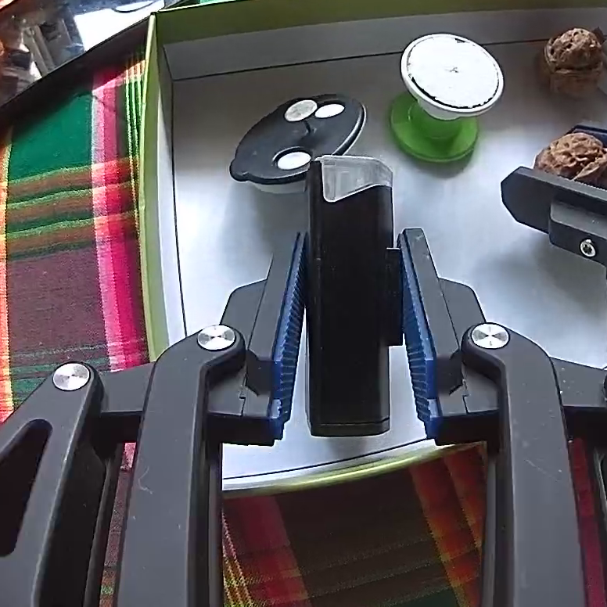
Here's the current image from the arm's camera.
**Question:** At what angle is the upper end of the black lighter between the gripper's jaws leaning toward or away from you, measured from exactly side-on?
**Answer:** Away from me by 6 degrees

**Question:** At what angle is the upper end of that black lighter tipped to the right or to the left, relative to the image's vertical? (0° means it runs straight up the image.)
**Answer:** To the right by 1 degree

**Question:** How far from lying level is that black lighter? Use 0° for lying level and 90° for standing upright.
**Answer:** 12 degrees

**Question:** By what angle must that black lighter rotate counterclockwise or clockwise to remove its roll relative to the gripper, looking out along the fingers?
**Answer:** Turn it counterclockwise by 1 degree

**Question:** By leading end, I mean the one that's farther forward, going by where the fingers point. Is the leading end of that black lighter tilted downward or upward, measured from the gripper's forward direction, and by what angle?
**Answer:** Upward by 48 degrees

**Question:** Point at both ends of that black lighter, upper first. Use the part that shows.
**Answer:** 350,156 and 347,436

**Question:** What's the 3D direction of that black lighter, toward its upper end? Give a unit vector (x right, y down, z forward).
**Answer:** x=0.04, y=-1.00, z=0.08

